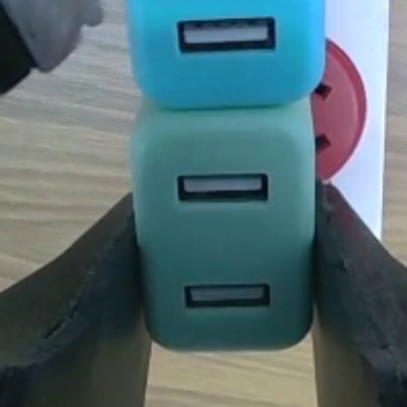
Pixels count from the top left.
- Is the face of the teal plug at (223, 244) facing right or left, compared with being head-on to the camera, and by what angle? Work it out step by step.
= Normal (right, down, forward): [-0.03, 0.46, -0.89]
Result: 0 deg
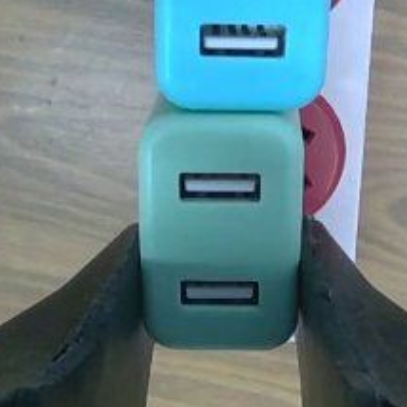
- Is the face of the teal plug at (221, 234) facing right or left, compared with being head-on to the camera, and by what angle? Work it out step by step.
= Normal (right, down, forward): [-0.04, 0.28, -0.96]
Result: Left by 1 deg
